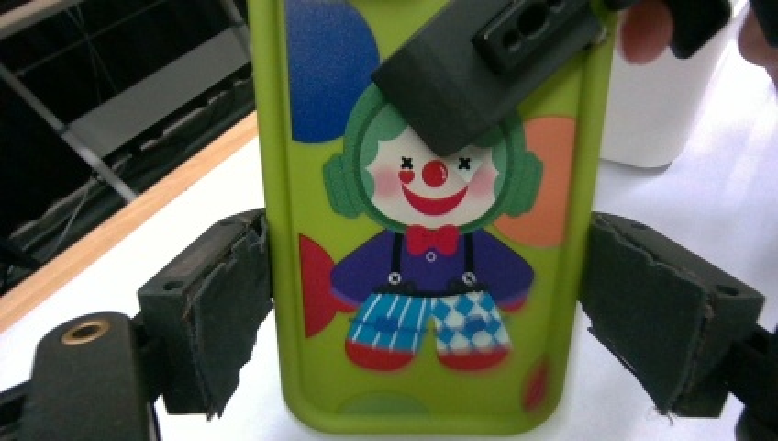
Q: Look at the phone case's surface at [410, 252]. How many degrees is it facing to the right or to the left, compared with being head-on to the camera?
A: 0°
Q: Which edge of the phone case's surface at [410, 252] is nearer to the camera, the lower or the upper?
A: the upper edge
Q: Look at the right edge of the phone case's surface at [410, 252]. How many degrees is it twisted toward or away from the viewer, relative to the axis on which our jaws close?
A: 3° toward the viewer
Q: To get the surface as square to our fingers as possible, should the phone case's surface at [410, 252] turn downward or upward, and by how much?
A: turn it 1° downward
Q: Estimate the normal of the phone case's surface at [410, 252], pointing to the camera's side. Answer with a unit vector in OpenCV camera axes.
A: [-0.05, 0.28, -0.96]
